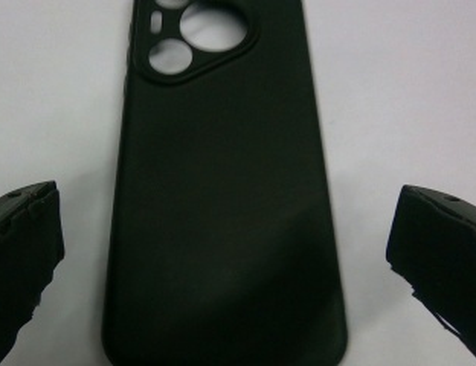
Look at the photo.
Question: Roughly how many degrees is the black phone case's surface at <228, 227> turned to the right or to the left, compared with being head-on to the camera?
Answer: 7° right

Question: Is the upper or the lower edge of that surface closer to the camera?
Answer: lower

